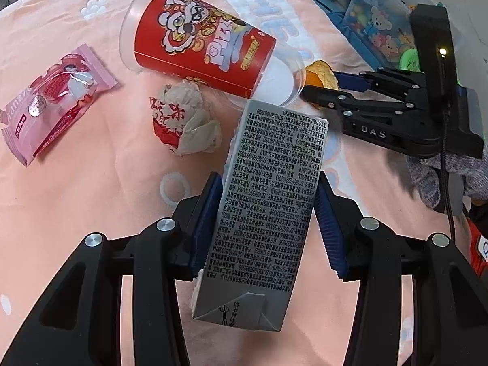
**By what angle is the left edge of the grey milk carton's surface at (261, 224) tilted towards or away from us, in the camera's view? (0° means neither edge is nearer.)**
Towards us by 4°.

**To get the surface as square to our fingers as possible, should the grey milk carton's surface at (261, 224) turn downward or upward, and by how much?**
Turn it downward by 38°.

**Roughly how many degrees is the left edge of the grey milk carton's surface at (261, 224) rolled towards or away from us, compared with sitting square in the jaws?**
Towards us by 4°.

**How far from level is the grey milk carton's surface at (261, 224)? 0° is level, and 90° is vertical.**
13°.

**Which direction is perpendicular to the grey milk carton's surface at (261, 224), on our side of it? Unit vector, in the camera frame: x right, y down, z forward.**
(0.00, -0.13, -0.99)

